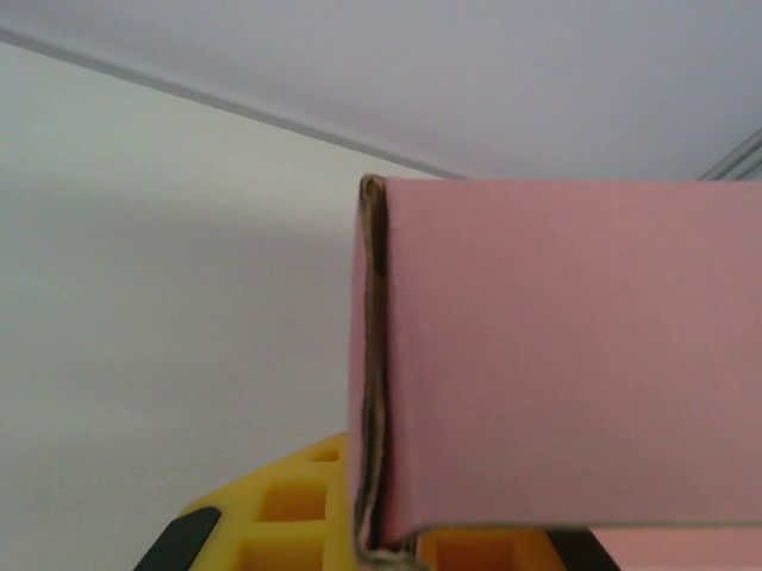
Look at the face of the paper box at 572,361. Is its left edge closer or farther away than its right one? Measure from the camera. closer
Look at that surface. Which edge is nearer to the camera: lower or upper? lower
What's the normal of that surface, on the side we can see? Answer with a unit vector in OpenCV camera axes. [0.08, -0.42, -0.90]
